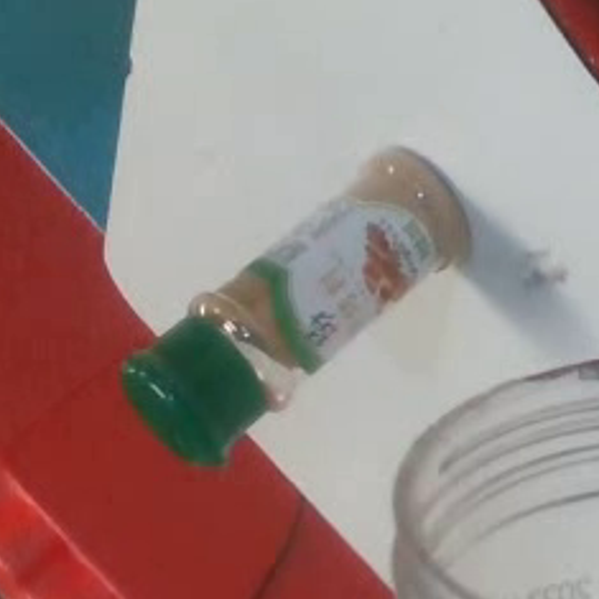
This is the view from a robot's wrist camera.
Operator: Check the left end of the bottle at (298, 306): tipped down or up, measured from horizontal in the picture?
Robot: down
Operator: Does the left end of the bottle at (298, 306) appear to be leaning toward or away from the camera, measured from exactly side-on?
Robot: toward the camera
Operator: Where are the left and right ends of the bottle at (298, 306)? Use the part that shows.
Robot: (150, 426) and (448, 183)
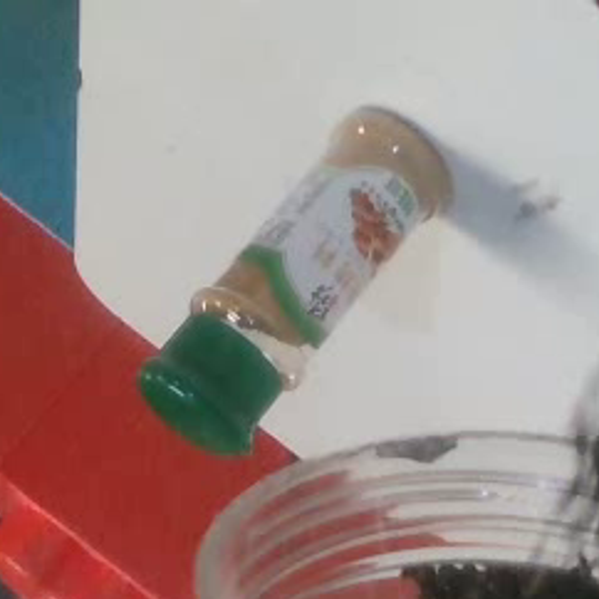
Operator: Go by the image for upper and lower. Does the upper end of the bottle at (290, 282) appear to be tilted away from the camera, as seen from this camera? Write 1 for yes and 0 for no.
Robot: 1
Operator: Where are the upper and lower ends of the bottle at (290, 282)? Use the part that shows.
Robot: (416, 130) and (171, 426)
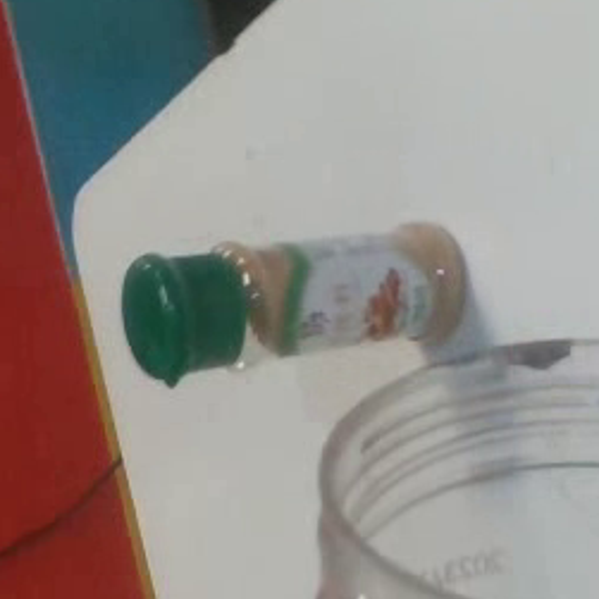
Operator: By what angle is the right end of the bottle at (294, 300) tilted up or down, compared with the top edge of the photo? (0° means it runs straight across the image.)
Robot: up by 8°
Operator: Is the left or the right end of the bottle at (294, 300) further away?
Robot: the right end
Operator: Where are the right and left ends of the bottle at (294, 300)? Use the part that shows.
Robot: (465, 277) and (124, 323)
